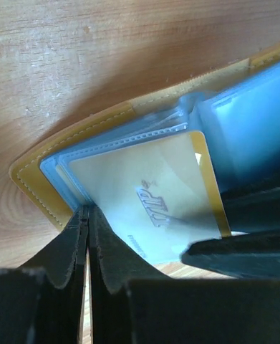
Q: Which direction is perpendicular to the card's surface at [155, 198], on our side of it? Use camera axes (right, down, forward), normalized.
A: (-0.12, 0.58, -0.80)
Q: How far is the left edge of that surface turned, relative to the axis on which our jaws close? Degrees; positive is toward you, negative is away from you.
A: -14
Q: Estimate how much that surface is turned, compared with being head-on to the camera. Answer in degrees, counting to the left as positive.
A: 7
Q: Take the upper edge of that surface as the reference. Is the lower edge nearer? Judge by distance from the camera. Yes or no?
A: No
